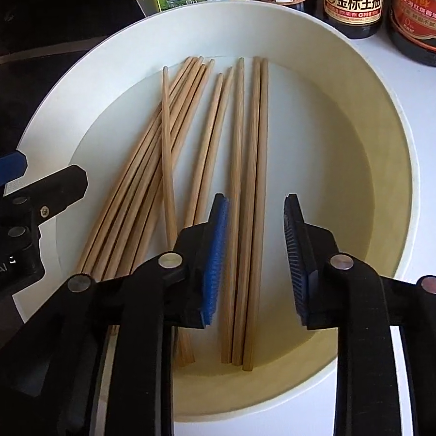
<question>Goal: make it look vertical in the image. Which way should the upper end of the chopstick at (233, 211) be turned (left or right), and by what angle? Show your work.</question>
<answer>Ends: upper (243, 58); lower (226, 363)
Result: Turn it left by 3 degrees.</answer>
